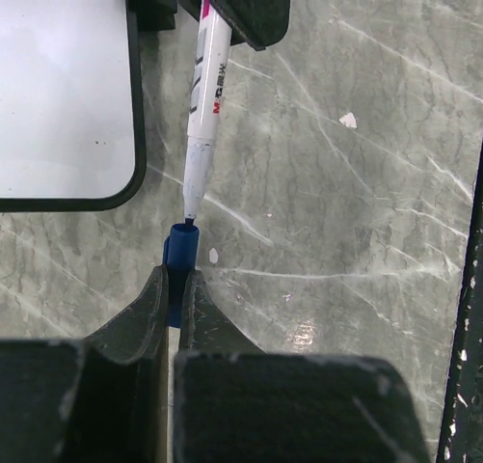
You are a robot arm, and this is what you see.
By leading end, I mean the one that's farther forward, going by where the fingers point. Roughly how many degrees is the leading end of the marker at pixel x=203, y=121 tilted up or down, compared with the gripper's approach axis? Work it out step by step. Ends: upper x=220, y=2; lower x=189, y=224
Axis, lower to upper (right, down, forward): x=0.18, y=-0.90, z=-0.41
Fingers: x=-0.06, y=-0.77, z=0.64
Result: up by 65°
